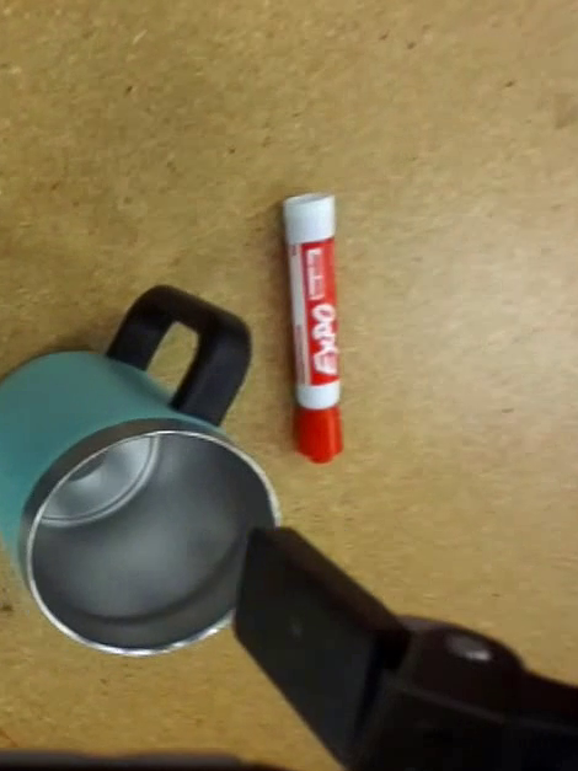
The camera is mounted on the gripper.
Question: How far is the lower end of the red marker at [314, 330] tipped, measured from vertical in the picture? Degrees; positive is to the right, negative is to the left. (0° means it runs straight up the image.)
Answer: 3

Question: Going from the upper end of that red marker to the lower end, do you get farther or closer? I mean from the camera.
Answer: Farther.

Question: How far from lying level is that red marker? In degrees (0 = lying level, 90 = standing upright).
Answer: 0 degrees.

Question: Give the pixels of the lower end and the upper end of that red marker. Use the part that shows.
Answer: [322, 462] and [307, 194]

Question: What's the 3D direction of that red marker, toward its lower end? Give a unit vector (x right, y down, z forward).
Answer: (0.07, 0.92, 0.37)

